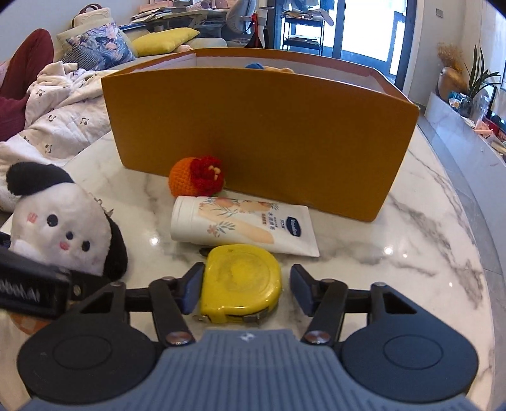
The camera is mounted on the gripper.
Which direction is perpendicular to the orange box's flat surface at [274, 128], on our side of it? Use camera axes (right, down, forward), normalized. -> x=-0.30, y=0.64, z=-0.71
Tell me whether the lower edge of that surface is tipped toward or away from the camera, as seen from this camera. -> away from the camera
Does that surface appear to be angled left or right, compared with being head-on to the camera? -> left
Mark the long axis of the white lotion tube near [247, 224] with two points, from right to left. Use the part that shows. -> [322, 235] and [172, 213]
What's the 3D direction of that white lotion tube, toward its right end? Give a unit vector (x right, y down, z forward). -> x=0.97, y=0.15, z=0.19
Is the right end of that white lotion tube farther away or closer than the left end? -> farther away
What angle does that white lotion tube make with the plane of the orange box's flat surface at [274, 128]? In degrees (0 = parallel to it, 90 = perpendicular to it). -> 19°
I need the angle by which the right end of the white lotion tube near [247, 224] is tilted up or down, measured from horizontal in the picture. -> 8° down
